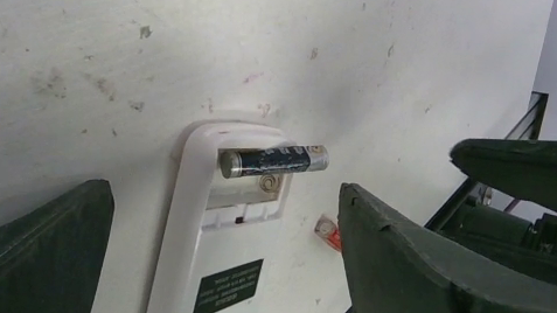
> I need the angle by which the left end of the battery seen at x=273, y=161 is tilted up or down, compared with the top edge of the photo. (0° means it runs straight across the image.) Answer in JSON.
{"direction": "down", "degrees": 5}
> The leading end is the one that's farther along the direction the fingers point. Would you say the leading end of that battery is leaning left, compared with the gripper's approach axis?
nope
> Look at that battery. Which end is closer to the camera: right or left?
left
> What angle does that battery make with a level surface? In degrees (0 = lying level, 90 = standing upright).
15 degrees
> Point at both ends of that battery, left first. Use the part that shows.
x=219, y=165 and x=328, y=156
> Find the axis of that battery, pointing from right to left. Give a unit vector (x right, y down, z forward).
[-0.77, 0.06, -0.63]
